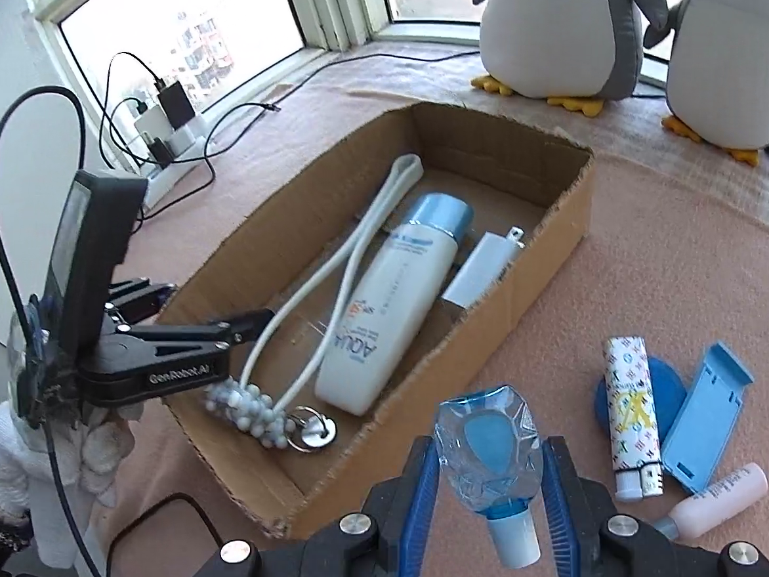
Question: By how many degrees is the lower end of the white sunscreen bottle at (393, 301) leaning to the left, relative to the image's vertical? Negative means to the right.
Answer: 29

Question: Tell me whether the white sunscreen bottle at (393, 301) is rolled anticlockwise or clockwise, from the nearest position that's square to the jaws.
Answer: Clockwise

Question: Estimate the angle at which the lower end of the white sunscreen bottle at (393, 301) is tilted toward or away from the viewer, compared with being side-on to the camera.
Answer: 20 deg toward

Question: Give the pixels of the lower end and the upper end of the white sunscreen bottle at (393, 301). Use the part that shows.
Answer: (337, 408) and (455, 197)

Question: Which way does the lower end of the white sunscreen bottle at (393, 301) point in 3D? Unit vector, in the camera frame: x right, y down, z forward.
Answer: (-0.48, 0.82, -0.33)

